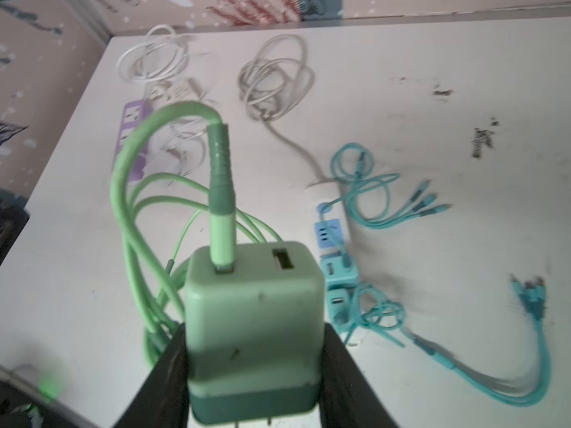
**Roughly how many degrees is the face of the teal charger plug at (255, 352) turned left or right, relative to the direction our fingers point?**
5 deg right

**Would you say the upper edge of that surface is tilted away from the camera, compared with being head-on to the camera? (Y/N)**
N

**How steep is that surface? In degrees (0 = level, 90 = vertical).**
39 deg

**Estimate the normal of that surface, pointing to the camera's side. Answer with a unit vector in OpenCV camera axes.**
(0.19, 0.29, -0.94)

